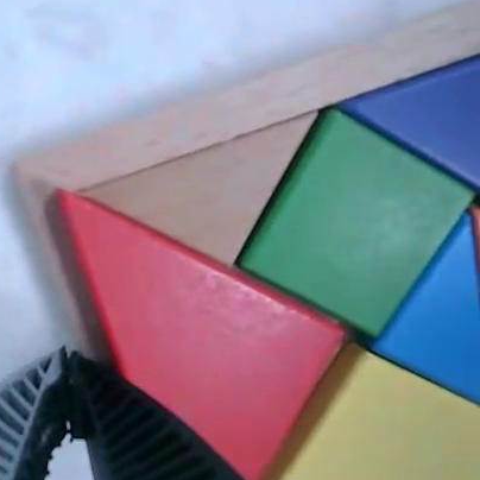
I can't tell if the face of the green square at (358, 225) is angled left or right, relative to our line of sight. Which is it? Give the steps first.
Normal (right, down, forward): x=0.23, y=0.24, z=-0.94
Result: Right
